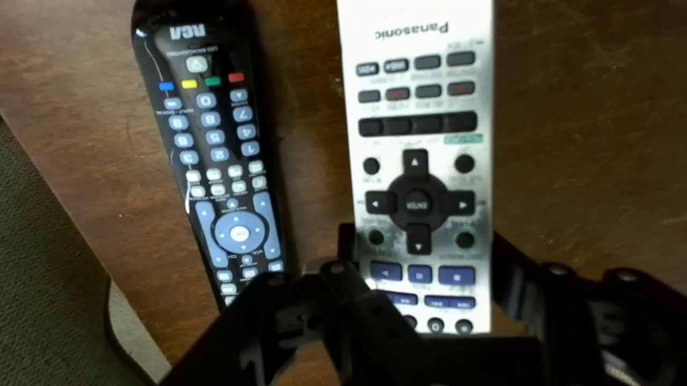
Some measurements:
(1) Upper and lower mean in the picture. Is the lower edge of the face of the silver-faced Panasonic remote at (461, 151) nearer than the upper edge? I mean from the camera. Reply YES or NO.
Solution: NO
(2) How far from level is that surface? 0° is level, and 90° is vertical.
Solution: 27 deg
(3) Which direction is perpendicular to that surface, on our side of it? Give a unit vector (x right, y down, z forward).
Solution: [-0.29, 0.28, -0.91]
